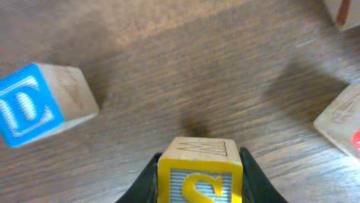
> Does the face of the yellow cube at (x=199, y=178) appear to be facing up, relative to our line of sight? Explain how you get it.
Normal (right, down, forward): [-0.15, 0.08, -0.98]
Result: No
